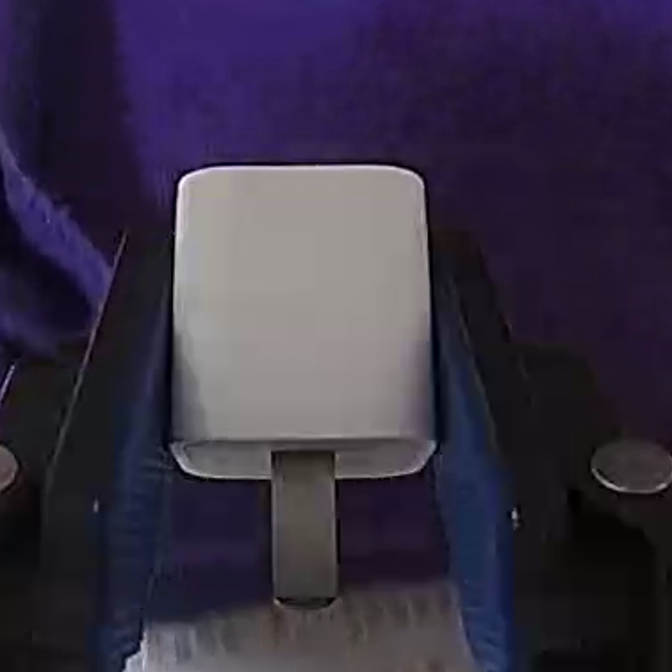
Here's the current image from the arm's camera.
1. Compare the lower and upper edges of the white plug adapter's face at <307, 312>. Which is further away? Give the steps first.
Normal (right, down, forward): (0.08, -0.16, -0.98)
Result: the upper edge
